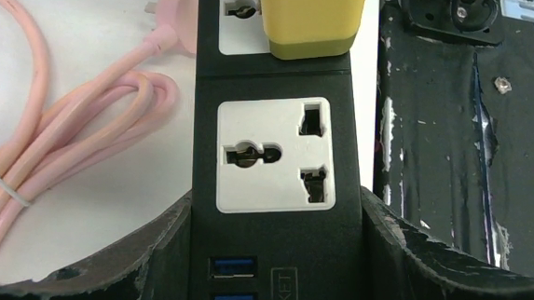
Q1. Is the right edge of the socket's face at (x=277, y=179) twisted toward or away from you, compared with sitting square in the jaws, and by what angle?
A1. 2 degrees toward.

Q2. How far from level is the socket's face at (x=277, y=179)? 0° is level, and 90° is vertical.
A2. 14 degrees.

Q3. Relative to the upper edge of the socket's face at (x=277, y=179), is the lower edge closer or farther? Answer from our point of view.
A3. Closer.

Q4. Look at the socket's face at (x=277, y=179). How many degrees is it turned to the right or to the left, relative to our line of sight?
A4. 3 degrees left.

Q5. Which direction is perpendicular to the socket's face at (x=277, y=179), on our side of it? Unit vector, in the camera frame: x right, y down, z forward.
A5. (-0.08, -0.22, -0.97)

